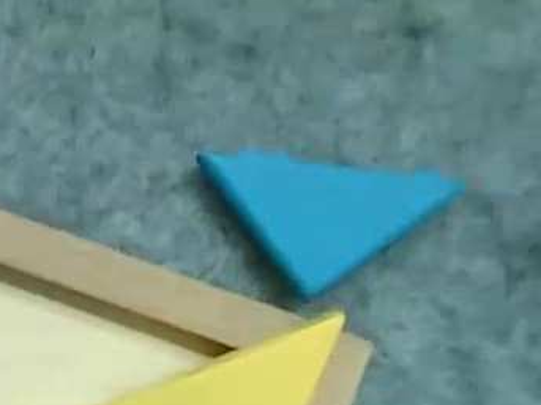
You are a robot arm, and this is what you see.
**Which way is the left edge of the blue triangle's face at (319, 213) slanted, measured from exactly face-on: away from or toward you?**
toward

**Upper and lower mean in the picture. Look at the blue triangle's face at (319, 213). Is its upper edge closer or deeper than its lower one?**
deeper

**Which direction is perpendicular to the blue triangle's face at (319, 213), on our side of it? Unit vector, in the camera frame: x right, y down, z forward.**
(0.20, -0.18, -0.96)

